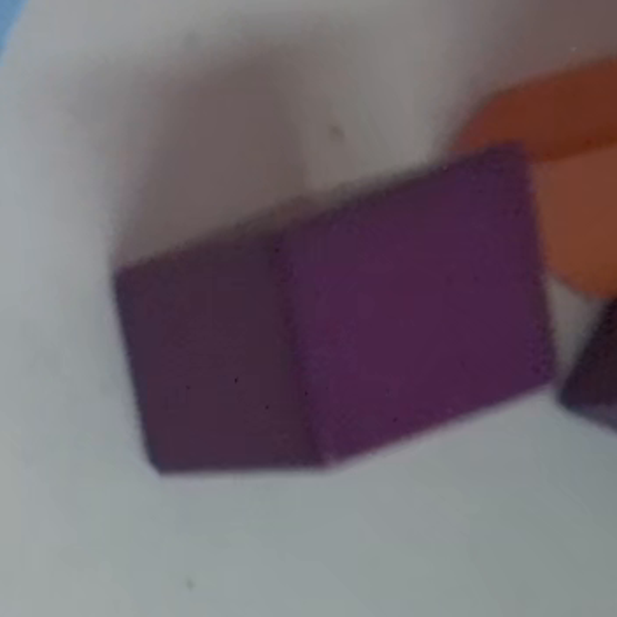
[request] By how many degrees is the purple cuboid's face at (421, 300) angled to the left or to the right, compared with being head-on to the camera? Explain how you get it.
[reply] Normal (right, down, forward): x=0.65, y=-0.06, z=-0.76
Result: To the right by 43 deg.
